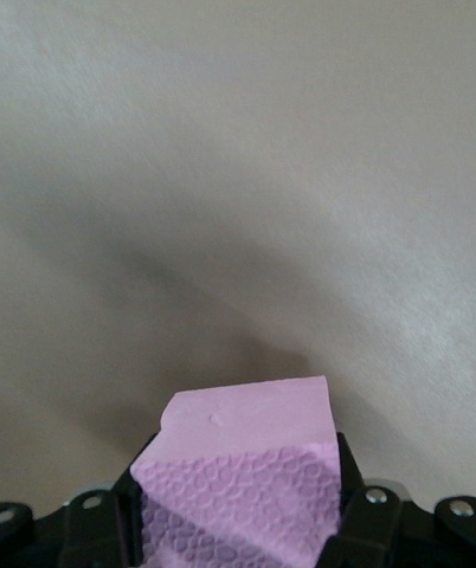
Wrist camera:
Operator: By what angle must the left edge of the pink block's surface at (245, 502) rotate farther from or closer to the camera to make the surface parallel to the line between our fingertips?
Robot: Turn it closer to the camera by 3°.
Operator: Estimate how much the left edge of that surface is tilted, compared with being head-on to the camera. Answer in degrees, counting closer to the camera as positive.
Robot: -6
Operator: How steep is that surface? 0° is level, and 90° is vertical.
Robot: 6°.
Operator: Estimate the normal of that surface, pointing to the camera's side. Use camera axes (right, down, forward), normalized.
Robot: (-0.13, -0.07, -0.99)
